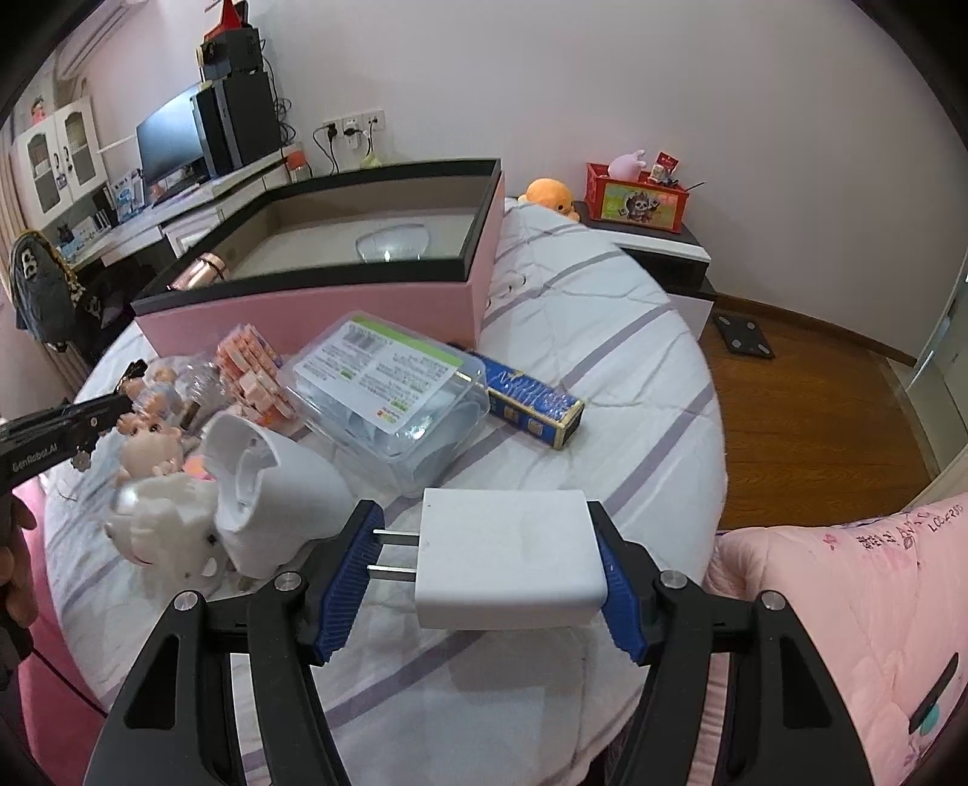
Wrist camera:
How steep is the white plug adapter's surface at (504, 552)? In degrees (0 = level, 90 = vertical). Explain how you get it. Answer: Normal (right, down, forward): [0.01, -0.73, -0.68]
Up: [-0.02, -0.67, -0.74]
Result: 5 deg
